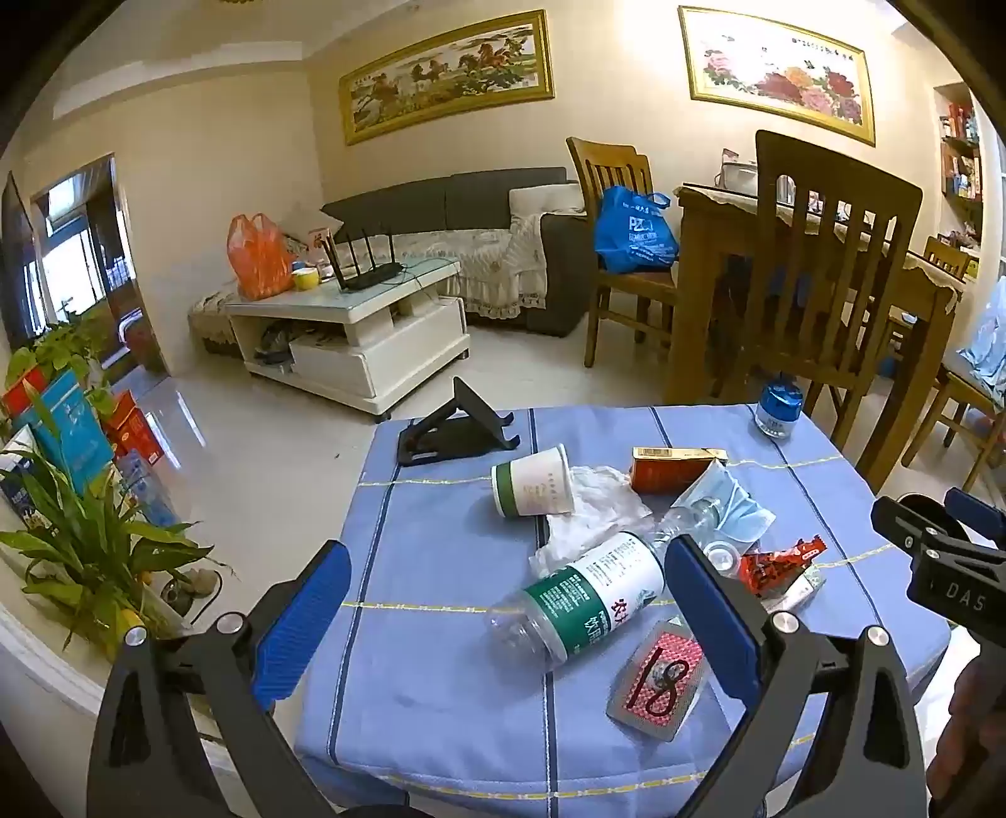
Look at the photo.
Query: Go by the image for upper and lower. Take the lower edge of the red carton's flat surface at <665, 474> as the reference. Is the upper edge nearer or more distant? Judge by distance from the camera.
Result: nearer
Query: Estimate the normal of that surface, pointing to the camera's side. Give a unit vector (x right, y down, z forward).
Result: (-0.24, 0.55, -0.80)
